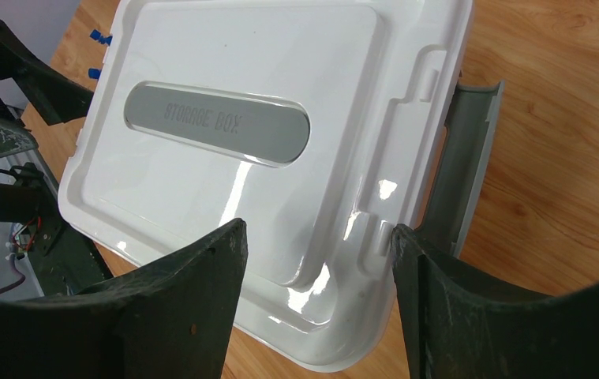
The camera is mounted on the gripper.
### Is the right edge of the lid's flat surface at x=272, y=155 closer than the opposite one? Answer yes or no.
yes

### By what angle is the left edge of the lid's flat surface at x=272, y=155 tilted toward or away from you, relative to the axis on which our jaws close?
25 degrees away

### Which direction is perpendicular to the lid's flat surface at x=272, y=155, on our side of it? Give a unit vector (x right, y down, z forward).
(-0.52, -0.16, -0.84)

